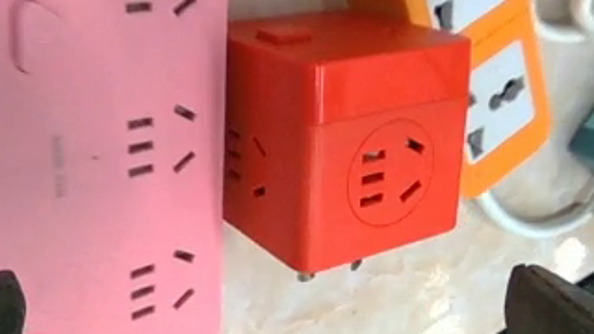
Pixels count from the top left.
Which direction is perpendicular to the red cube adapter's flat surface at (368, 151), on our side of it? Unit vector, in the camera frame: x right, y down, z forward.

x=0.55, y=0.30, z=-0.78

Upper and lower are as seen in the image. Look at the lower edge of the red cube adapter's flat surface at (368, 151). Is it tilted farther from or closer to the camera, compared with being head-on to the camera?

farther

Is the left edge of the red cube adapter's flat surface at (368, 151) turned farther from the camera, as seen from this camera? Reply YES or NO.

NO

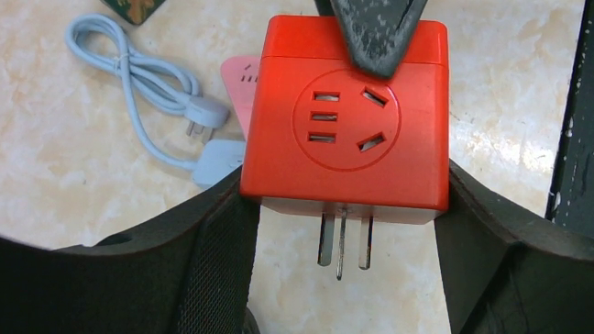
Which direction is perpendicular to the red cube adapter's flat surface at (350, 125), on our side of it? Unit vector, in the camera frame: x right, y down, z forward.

x=-0.17, y=-0.20, z=-0.96

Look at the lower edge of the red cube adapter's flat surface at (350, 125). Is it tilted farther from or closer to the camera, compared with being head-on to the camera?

closer

